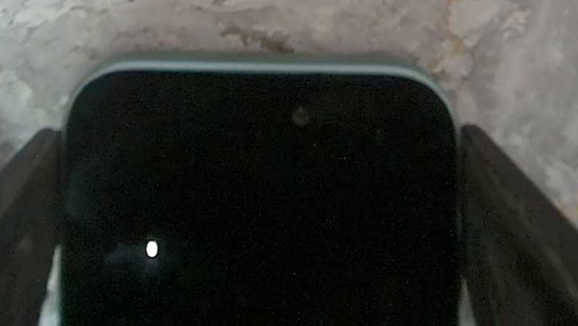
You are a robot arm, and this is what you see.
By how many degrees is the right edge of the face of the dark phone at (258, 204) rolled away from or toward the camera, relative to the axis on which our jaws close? 2 degrees toward
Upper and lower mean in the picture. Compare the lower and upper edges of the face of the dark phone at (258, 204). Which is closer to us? Upper
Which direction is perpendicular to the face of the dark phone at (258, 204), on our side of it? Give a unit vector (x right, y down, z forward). [0.04, 0.44, -0.90]
